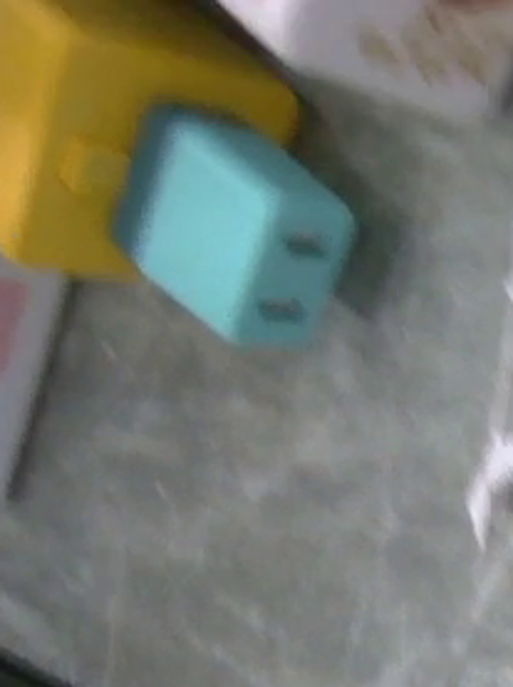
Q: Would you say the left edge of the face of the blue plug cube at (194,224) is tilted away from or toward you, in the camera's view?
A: Away from me
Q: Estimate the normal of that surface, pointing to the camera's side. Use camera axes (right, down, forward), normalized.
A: [-0.74, 0.03, -0.67]
